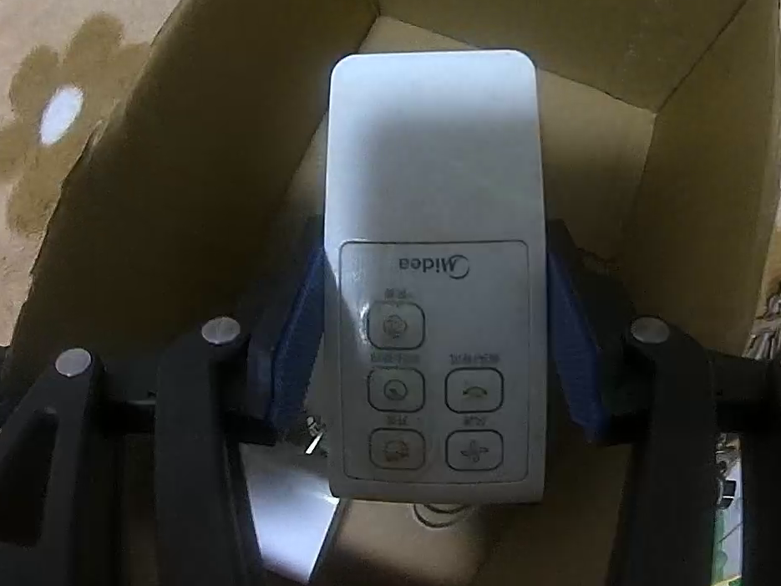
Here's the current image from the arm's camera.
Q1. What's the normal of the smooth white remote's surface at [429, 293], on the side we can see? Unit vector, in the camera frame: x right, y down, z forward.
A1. x=-0.13, y=0.04, z=-0.99

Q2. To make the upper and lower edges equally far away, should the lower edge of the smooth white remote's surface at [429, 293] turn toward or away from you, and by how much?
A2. Turn it toward me by 2 deg

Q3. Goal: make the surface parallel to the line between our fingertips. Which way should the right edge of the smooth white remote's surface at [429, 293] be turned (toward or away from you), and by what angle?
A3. Turn it away from me by 3 deg

